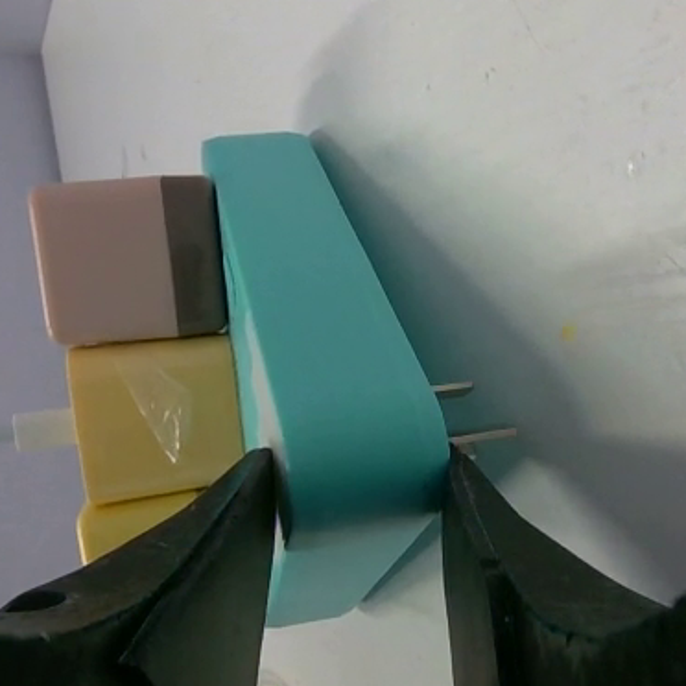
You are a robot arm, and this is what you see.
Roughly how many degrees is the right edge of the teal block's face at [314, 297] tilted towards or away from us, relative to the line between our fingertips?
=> Away from us by 6°
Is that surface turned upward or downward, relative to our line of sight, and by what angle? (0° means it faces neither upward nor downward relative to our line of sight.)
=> Upward by 52°
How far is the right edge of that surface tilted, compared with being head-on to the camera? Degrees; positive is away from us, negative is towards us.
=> 2
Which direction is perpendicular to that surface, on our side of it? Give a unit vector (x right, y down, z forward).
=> (0.05, -0.75, -0.66)
